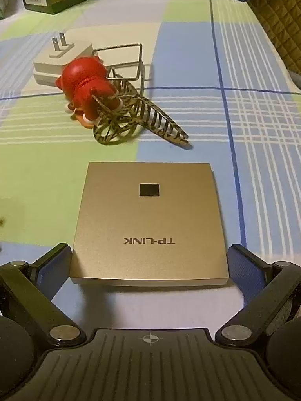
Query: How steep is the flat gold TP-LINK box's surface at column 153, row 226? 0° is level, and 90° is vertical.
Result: 7 degrees
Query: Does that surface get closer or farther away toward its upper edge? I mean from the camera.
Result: Farther away
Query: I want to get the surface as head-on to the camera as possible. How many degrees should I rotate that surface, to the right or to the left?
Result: Turn it 2 degrees left
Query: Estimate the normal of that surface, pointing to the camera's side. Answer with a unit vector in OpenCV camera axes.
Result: [0.02, -0.61, -0.79]
